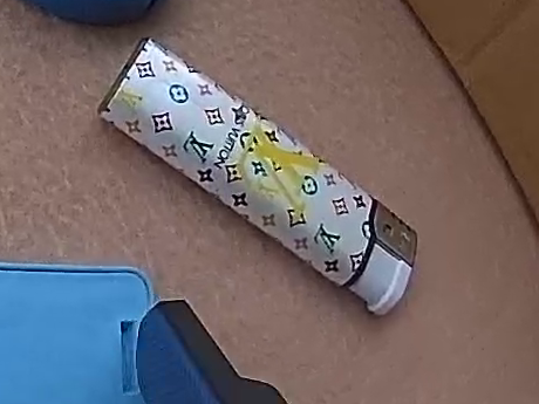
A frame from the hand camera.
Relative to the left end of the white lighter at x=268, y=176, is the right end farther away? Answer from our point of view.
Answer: Yes
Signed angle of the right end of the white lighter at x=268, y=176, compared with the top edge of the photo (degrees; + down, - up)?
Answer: 37
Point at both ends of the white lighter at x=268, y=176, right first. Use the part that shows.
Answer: x=409, y=286 and x=121, y=71
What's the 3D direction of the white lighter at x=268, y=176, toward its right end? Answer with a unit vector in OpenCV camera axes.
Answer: (0.79, 0.56, 0.26)
